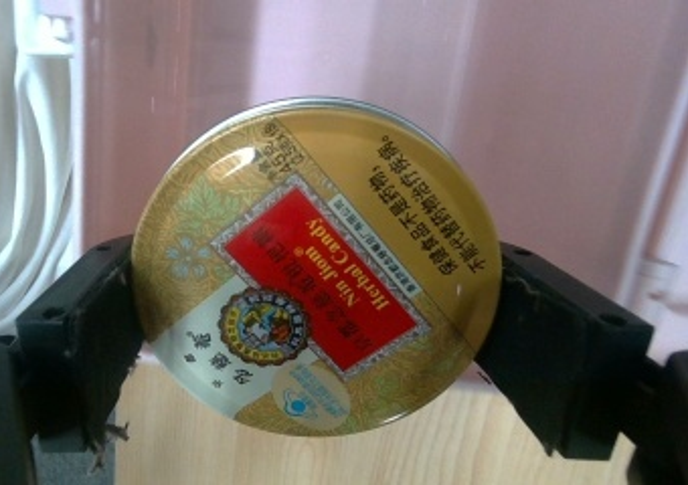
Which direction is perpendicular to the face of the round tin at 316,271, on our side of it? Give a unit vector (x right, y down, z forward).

(0.11, 0.31, -0.94)

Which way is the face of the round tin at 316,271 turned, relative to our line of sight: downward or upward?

Downward

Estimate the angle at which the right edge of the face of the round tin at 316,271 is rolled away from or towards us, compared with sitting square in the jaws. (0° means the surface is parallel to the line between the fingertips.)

4° towards us

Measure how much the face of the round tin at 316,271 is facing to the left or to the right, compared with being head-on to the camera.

3° to the right

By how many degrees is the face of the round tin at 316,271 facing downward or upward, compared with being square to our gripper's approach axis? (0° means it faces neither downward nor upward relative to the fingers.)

0°

